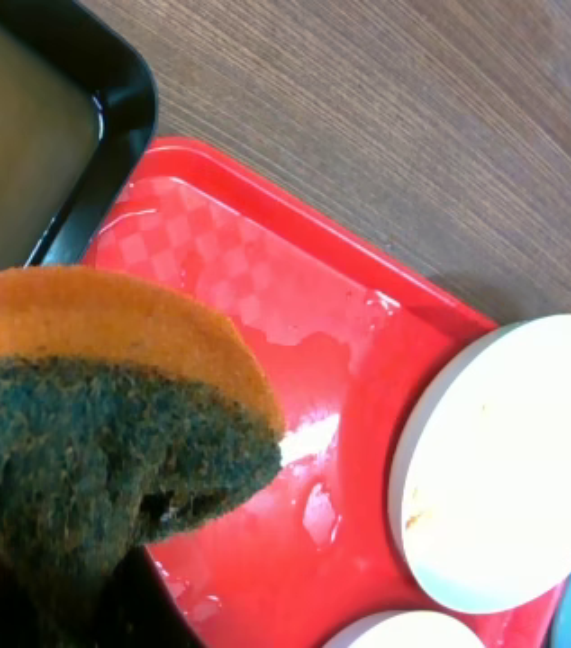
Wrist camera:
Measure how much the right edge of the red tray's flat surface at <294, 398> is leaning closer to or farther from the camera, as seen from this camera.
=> 41° farther
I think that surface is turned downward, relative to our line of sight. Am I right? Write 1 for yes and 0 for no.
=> 1
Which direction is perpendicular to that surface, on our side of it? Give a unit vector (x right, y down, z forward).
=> x=0.63, y=0.11, z=-0.77
